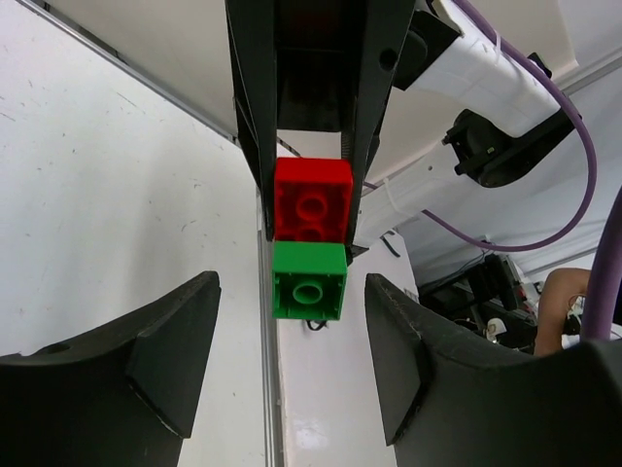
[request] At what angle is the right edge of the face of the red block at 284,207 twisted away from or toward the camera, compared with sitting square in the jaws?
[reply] 0°
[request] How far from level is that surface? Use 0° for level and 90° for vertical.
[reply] 81°
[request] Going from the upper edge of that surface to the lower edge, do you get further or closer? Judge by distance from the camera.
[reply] further
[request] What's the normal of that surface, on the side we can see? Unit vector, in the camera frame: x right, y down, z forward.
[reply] (0.01, 0.60, -0.80)
